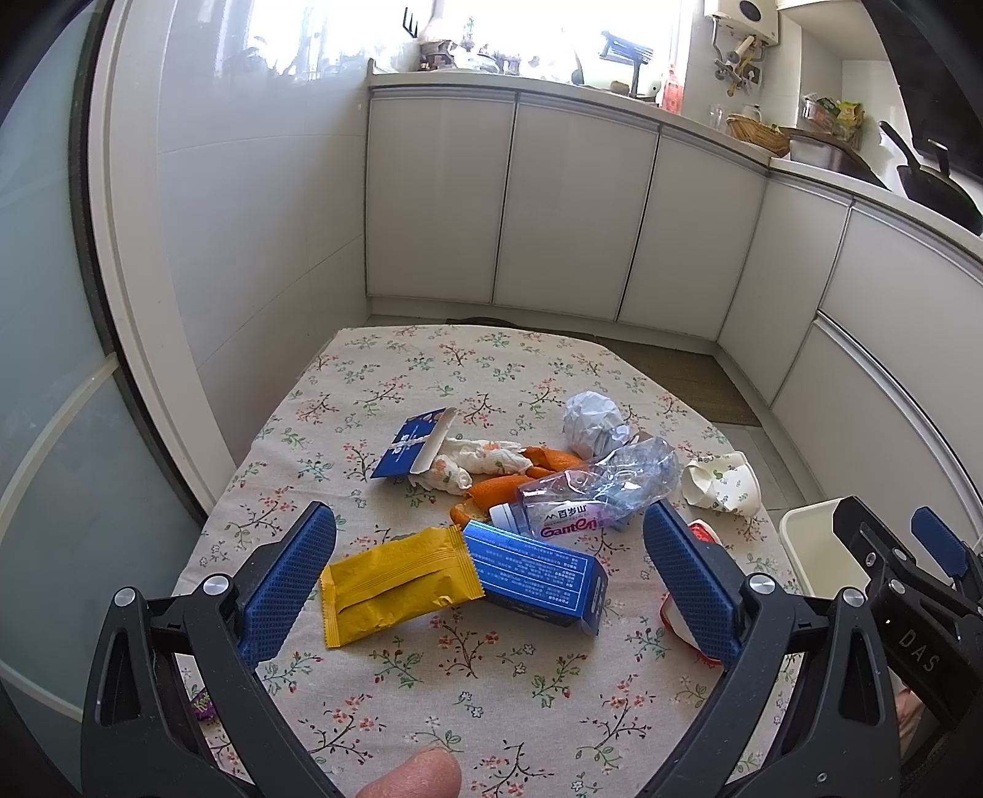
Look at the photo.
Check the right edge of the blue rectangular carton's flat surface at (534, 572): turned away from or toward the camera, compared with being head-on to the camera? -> away from the camera
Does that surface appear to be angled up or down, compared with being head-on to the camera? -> up
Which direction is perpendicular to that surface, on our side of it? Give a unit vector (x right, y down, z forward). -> (0.12, -0.78, -0.62)
